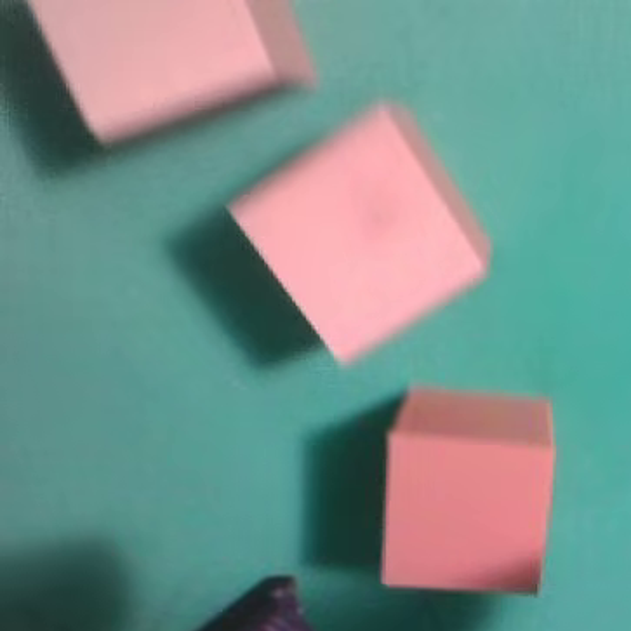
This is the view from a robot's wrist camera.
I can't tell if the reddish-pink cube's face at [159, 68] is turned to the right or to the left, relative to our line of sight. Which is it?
Left
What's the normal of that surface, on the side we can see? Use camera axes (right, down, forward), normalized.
(-0.22, 0.32, -0.92)
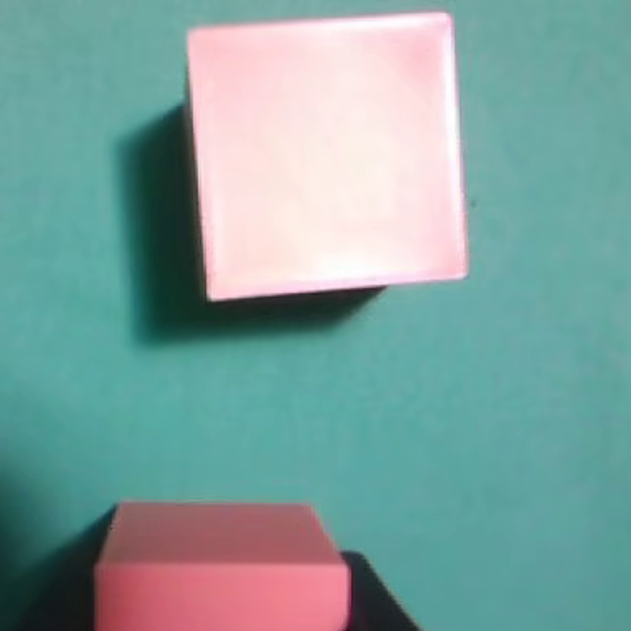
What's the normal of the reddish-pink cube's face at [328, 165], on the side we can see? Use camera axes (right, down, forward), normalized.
(0.16, 0.05, -0.99)
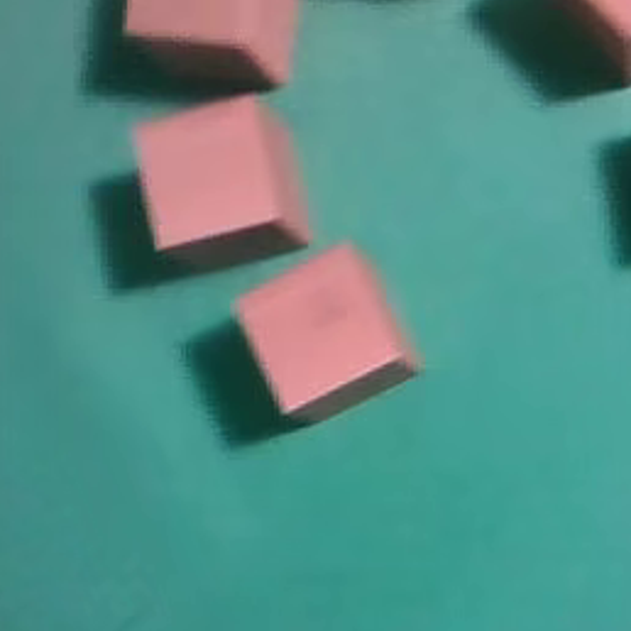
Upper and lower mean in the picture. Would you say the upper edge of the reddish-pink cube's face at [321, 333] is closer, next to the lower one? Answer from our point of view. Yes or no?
No
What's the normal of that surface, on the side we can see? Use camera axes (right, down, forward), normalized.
(-0.26, -0.17, -0.95)
